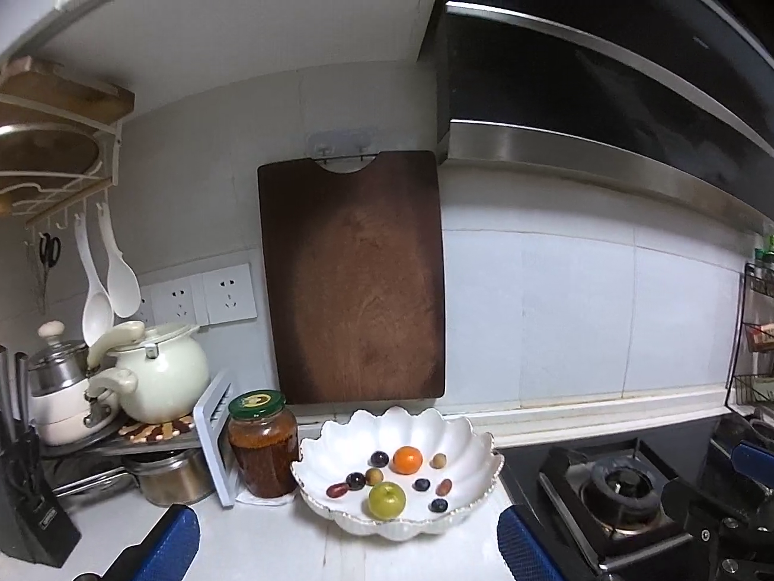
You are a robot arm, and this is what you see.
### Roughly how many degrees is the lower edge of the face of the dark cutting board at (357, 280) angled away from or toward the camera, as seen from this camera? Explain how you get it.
Normal (right, down, forward): (0.05, 0.10, -0.99)
Result: 4 degrees away

